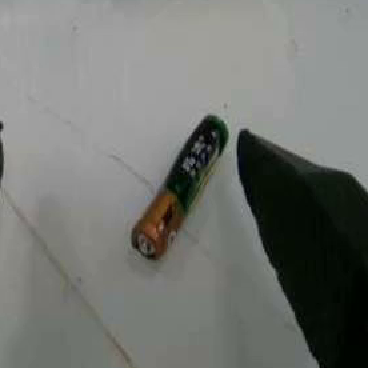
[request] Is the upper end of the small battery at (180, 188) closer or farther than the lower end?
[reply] farther
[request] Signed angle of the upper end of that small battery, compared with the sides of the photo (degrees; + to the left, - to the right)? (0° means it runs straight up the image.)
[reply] -29
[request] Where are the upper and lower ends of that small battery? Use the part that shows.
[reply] (219, 118) and (142, 256)
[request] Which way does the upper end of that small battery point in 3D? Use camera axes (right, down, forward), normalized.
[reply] (0.49, -0.67, 0.56)
